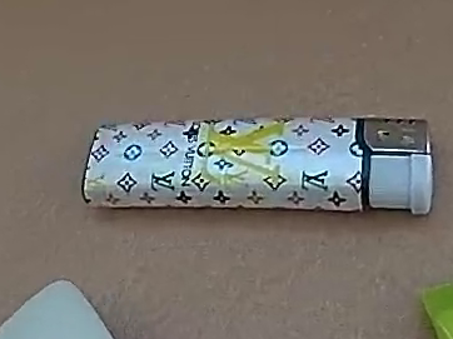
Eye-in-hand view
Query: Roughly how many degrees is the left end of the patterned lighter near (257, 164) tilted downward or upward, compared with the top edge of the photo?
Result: 1° upward
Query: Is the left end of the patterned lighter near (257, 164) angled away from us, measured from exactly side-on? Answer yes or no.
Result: Yes
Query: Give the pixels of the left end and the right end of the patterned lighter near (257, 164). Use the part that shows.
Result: (81, 167) and (433, 170)
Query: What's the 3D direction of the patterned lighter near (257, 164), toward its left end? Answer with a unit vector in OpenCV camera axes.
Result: x=-0.95, y=0.00, z=0.31
